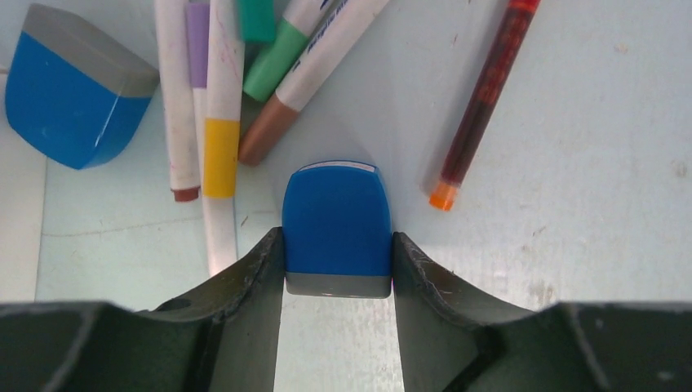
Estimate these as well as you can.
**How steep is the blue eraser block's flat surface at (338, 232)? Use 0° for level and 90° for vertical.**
13 degrees

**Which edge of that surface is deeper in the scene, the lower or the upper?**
Lower

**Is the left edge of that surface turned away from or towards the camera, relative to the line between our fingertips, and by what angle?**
0 degrees

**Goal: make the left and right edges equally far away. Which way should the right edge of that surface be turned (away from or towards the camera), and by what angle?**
Turn it 2 degrees away from the camera

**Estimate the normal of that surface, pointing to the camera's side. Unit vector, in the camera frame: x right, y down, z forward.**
[-0.01, 0.08, -1.00]

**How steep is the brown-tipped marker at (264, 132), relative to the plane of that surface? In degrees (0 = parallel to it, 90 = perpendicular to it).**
10 degrees

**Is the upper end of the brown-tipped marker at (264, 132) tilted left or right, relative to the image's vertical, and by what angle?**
37 degrees right

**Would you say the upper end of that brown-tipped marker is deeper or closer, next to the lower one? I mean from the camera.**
Closer

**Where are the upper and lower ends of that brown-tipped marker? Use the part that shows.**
(286, 102) and (241, 163)

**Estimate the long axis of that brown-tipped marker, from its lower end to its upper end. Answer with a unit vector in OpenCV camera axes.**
[0.63, -0.73, -0.25]

